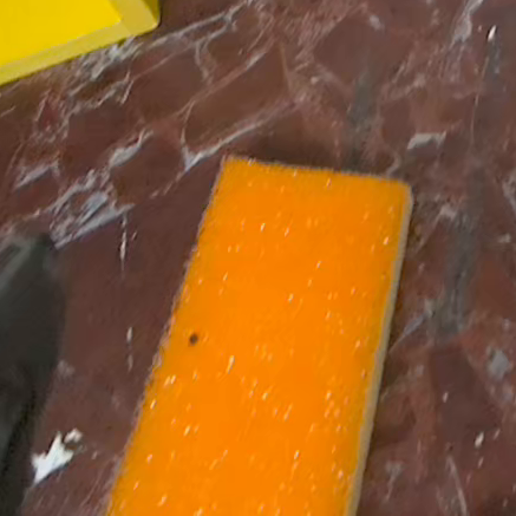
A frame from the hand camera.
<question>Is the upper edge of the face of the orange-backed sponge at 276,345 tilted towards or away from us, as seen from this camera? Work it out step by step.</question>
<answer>Normal (right, down, forward): (-0.32, -0.26, -0.91)
Result: Away</answer>
